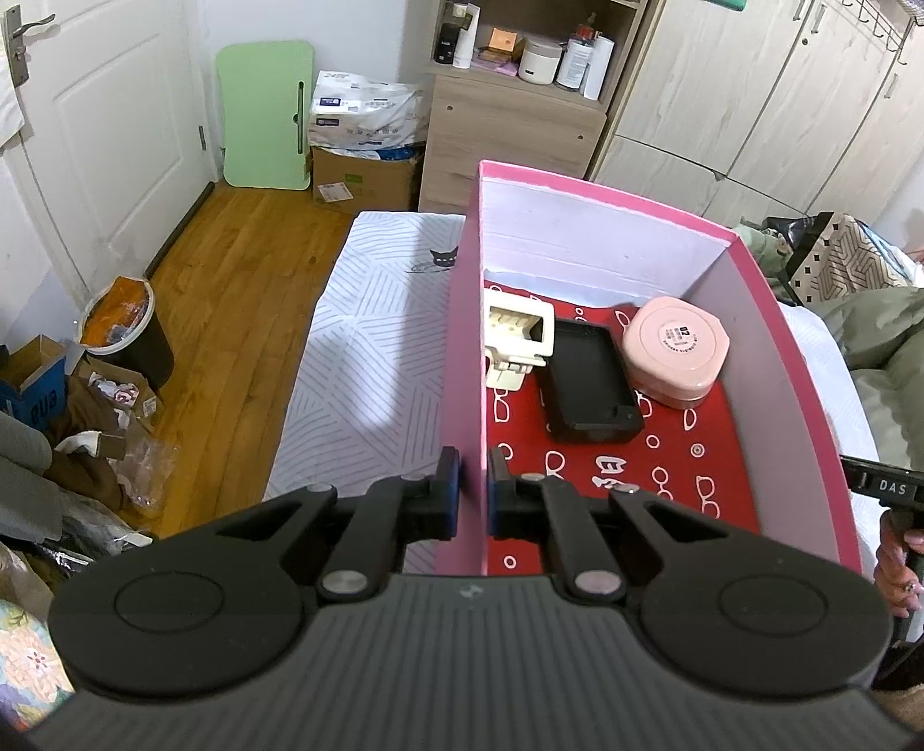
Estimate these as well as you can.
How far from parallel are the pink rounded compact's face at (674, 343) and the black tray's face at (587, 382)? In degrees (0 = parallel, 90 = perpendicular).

21 degrees

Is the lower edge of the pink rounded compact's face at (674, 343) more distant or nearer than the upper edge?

Nearer

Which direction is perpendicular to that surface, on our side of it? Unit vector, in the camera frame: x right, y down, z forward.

x=-0.18, y=-0.49, z=-0.85

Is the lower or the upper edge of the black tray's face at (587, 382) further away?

The upper edge

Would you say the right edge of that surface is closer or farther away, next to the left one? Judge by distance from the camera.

Farther away

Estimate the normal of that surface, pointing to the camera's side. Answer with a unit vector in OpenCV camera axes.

x=0.17, y=-0.58, z=-0.80

